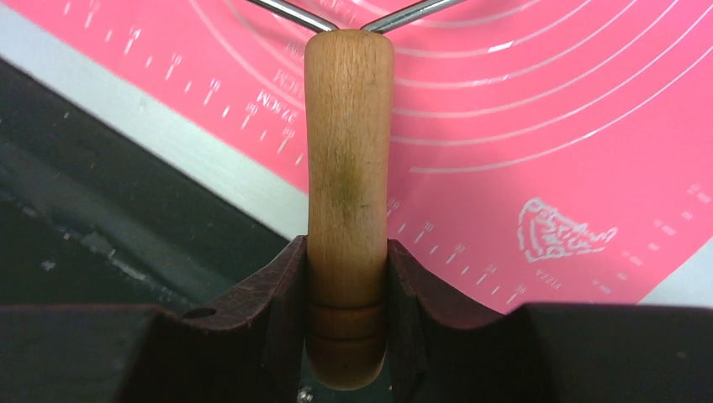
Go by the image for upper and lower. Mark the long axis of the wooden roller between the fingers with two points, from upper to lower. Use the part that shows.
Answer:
(x=354, y=29) and (x=341, y=389)
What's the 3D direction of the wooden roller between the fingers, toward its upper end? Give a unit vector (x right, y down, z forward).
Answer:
(0.04, -0.99, -0.13)
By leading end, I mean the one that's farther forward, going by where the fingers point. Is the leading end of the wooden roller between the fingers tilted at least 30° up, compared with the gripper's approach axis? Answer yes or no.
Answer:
yes
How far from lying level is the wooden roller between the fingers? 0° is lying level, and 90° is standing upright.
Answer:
11°
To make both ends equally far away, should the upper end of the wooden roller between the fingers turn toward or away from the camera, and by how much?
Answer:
turn it away from the camera by 11°
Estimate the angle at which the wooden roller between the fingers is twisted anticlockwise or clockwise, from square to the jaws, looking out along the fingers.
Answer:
clockwise by 3°
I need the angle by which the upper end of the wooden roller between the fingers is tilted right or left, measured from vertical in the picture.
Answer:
right by 2°
